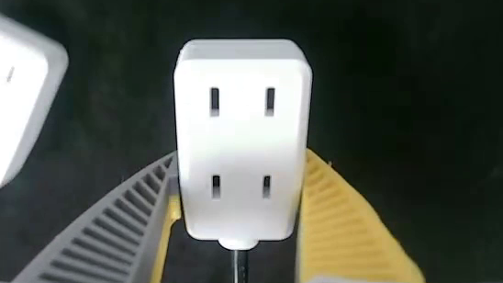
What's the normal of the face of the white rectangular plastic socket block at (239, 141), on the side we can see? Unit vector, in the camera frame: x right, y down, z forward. [0.04, 0.46, -0.89]
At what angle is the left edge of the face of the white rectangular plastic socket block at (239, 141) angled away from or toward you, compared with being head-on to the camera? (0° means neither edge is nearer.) 1 degree toward me
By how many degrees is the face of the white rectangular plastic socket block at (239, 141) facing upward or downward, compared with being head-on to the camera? 27 degrees downward
